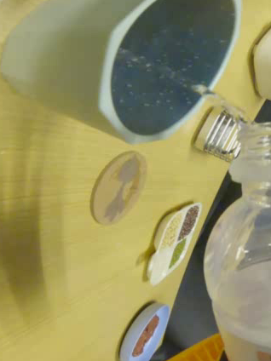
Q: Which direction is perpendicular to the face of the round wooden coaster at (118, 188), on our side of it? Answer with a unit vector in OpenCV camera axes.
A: [0.77, 0.34, -0.54]
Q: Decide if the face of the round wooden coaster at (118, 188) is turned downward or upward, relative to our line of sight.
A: Down
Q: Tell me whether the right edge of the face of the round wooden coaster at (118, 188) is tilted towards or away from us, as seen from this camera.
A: Away
